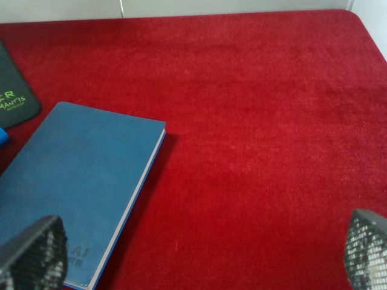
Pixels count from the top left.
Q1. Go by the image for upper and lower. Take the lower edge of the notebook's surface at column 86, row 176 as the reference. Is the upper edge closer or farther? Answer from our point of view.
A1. Farther

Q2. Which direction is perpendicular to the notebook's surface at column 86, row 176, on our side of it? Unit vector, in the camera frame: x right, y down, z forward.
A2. x=-0.02, y=-0.64, z=-0.77

